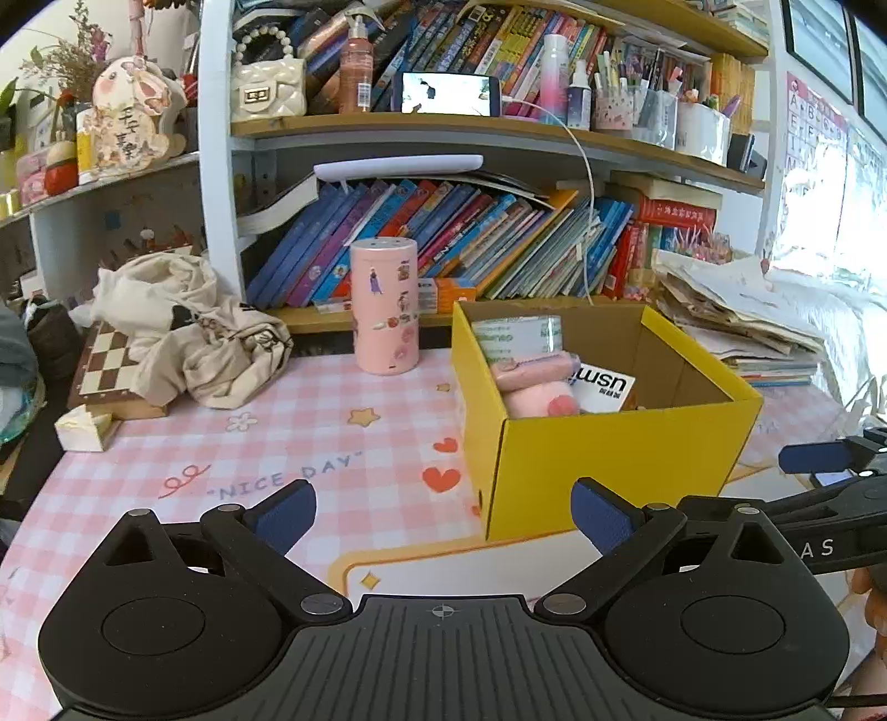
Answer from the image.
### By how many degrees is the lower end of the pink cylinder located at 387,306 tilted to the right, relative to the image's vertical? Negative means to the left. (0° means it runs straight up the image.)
4

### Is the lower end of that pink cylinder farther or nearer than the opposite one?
Farther.

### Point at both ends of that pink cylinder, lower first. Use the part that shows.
392,374 and 384,237

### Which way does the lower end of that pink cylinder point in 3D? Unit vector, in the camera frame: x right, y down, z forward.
x=0.01, y=0.90, z=0.44

